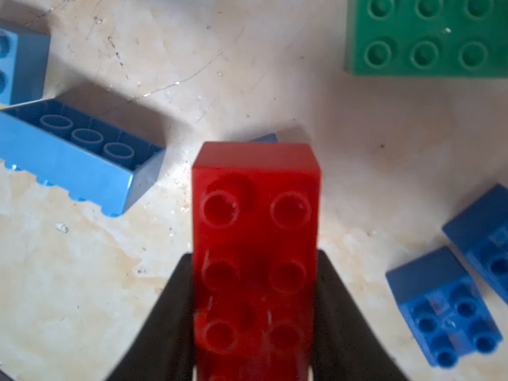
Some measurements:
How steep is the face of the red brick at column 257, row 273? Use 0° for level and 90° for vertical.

7 degrees

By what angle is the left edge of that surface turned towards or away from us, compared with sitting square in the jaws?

1 degree away

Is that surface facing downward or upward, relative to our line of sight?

down

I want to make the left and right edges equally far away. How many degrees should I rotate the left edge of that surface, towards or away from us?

0 degrees

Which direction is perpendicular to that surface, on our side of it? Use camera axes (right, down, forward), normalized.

[-0.01, 0.34, -0.94]

